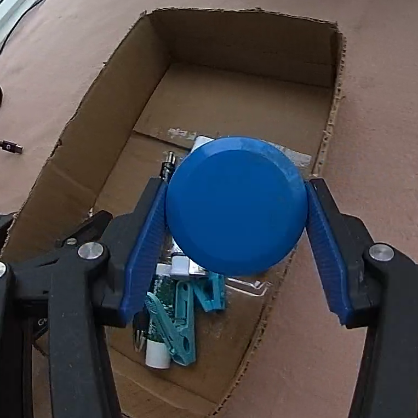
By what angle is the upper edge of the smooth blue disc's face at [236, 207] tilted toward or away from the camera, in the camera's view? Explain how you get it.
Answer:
Normal (right, down, forward): (-0.12, 0.10, -0.99)
Result: 6 degrees toward the camera
